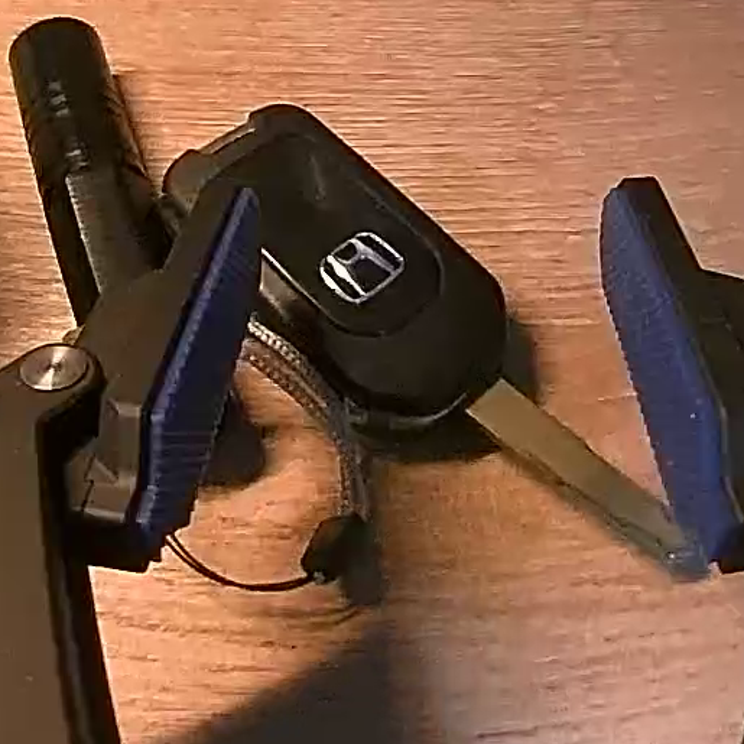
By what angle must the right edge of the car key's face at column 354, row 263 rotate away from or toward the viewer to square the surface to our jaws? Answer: turn it 6° toward the viewer
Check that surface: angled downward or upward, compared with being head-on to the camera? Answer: up
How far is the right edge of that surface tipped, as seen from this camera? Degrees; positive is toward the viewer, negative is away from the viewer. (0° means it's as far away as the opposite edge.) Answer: -3
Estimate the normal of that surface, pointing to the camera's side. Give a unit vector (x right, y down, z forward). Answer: x=0.06, y=-0.37, z=-0.93
